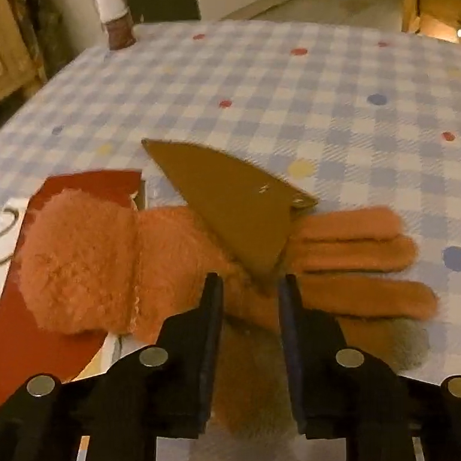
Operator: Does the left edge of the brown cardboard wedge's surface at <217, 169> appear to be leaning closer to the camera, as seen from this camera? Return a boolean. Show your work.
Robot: Normal (right, down, forward): x=-0.11, y=-0.73, z=-0.68
Result: false
